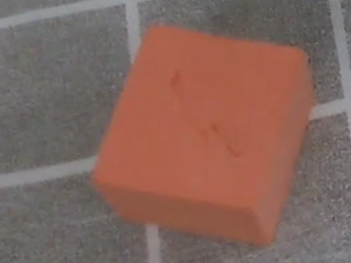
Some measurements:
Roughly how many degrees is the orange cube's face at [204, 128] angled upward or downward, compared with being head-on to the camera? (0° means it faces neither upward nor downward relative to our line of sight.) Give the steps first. Normal (right, down, forward): (-0.13, -0.31, -0.94)
Result: 18° up
